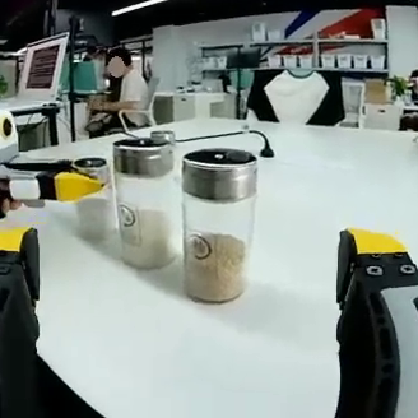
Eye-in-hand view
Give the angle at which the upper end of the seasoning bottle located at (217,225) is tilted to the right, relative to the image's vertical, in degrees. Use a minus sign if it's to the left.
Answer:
1
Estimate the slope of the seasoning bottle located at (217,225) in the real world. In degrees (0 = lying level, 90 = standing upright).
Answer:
88°
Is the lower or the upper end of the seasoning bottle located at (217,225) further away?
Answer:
The lower end
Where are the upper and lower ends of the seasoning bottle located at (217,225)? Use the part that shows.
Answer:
(217,149) and (214,301)
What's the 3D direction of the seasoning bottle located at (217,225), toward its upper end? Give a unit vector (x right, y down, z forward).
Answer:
x=0.00, y=-0.90, z=-0.44
